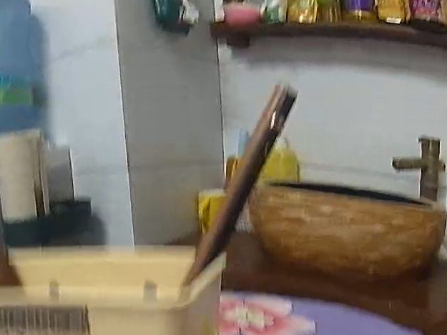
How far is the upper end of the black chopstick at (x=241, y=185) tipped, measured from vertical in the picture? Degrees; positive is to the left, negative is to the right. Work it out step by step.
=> Ends: upper (x=289, y=86); lower (x=193, y=288)
Result: -25
